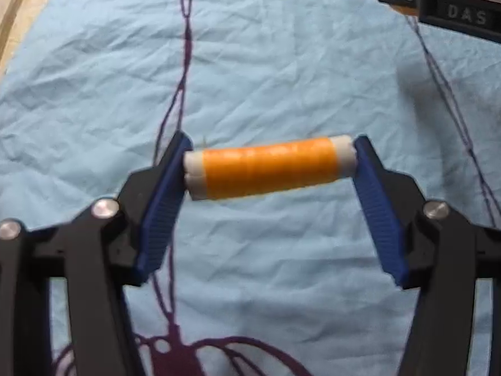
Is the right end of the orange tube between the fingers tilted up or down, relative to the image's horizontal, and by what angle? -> Up by 7 degrees
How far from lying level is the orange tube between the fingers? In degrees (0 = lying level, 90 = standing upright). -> 4 degrees
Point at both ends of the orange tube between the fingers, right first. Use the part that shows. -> 355,156 and 185,177
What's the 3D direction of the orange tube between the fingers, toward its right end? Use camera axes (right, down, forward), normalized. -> x=0.99, y=-0.12, z=0.06
